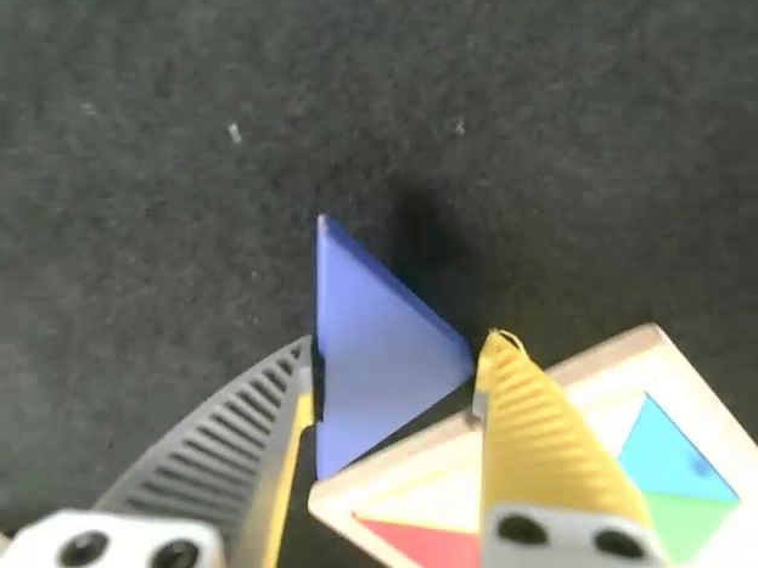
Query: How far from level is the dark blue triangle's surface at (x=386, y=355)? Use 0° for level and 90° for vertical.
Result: 10 degrees.
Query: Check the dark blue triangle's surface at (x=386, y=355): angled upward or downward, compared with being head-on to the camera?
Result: Down.
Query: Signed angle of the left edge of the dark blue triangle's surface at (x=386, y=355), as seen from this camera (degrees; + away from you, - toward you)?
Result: -8
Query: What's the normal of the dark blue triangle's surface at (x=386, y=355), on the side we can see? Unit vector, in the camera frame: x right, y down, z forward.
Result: [0.09, 0.56, -0.82]
